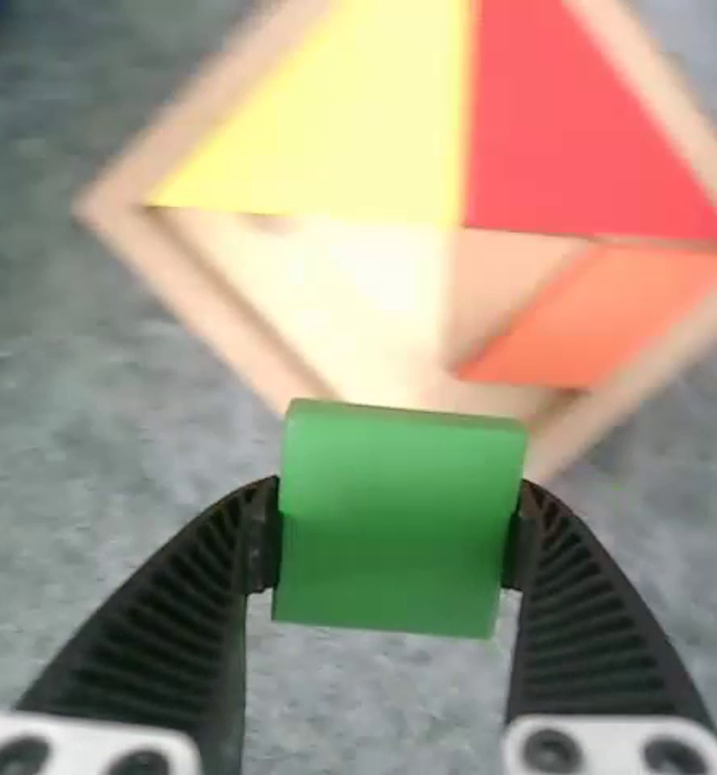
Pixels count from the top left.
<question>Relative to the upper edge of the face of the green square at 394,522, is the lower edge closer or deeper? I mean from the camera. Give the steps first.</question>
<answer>Normal (right, down, forward): [0.01, 0.17, -0.99]
Result: Deeper.</answer>
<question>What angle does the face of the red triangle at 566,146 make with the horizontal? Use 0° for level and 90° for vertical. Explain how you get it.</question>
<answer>Normal (right, down, forward): [0.01, 0.27, -0.96]
Up: [0.05, 0.24, -0.97]
Result: 2°.</answer>
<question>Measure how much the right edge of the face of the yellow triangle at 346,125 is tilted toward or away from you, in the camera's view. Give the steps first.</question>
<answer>Normal (right, down, forward): [0.02, 0.27, -0.96]
Result: 0°.</answer>
